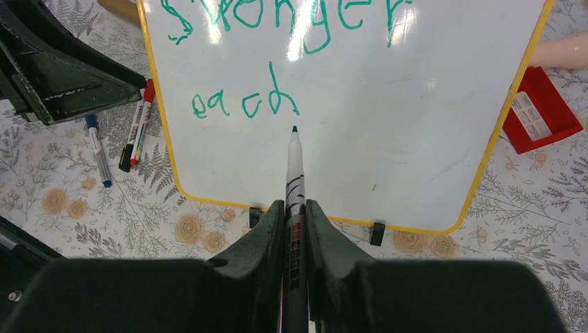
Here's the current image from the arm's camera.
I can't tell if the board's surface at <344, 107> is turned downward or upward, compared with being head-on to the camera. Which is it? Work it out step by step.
Normal (right, down, forward): x=-0.22, y=0.49, z=-0.84
Result: down

